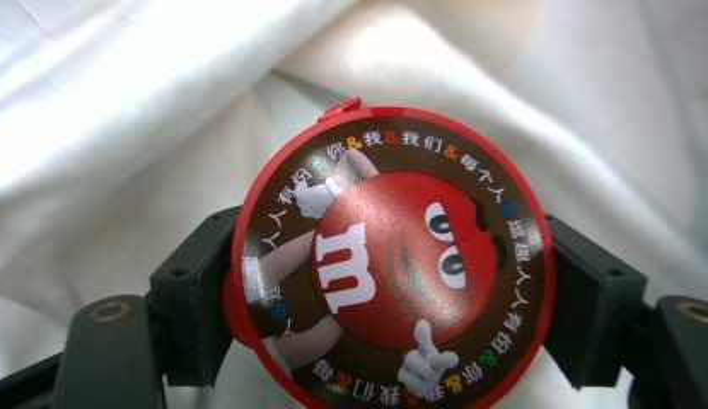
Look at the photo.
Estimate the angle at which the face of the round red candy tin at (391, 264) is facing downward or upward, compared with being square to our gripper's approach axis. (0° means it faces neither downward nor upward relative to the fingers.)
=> upward by 27°
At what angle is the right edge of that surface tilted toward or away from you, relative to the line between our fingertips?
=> away from me by 2°
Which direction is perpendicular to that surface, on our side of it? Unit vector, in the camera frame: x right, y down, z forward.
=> (0.06, -0.18, -0.98)
